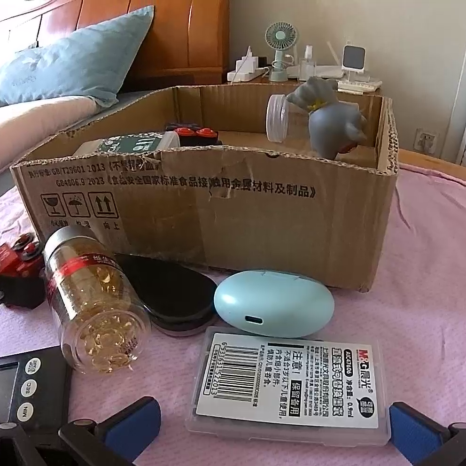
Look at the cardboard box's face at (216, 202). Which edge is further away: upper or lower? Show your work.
Normal (right, down, forward): x=-0.33, y=0.53, z=-0.78
Result: The lower edge.
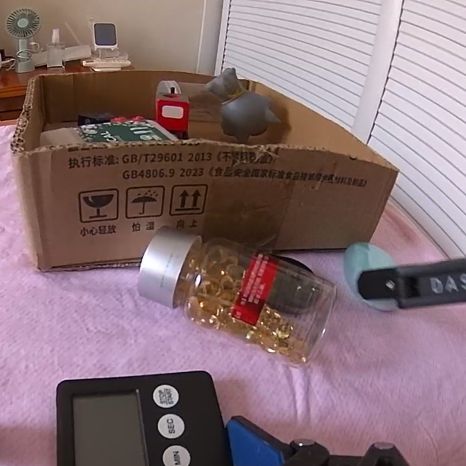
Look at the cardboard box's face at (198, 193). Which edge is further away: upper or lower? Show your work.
Normal (right, down, forward): x=0.39, y=0.57, z=-0.72
Result: The lower edge.
